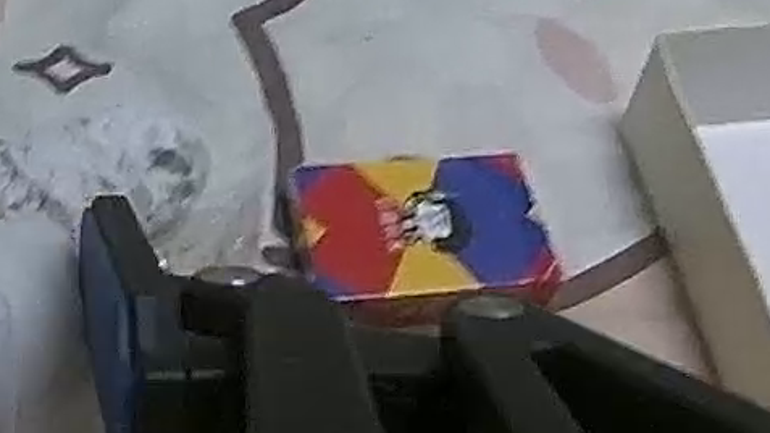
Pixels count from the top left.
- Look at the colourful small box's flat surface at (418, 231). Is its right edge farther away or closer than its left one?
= Farther away.
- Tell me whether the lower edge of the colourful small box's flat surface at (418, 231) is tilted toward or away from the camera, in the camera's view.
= Toward.
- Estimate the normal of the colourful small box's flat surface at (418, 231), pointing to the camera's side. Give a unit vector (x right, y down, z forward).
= (0.22, -0.61, -0.76)
